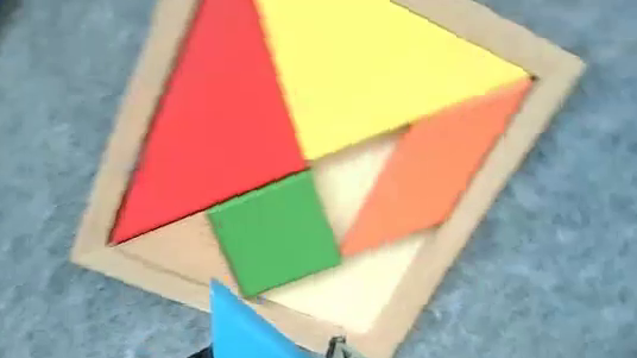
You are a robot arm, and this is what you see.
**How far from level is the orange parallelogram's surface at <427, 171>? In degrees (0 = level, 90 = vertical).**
1°

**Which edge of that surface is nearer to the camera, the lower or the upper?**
upper

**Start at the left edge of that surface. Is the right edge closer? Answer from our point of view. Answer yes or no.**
no

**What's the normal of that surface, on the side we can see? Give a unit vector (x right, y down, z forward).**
[0.10, 0.26, -0.96]

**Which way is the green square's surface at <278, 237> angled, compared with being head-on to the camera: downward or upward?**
down

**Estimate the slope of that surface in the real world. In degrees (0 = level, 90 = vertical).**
1°

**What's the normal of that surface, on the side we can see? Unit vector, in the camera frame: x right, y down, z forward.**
[0.09, 0.25, -0.96]

